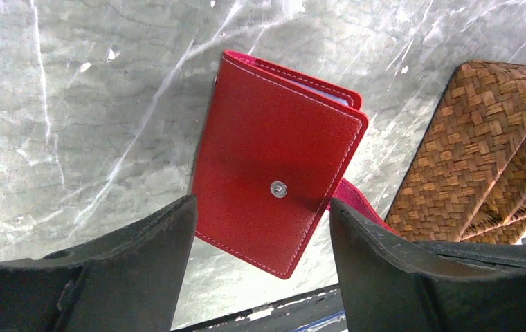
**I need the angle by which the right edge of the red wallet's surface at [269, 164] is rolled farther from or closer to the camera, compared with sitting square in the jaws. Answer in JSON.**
{"direction": "closer", "degrees": 19}

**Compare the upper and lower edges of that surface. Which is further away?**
the lower edge

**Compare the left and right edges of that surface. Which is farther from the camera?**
the left edge

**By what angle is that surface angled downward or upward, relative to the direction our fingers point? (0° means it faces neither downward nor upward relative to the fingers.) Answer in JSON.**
{"direction": "up", "degrees": 31}

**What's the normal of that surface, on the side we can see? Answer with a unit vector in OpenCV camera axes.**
(-0.36, 0.31, -0.88)

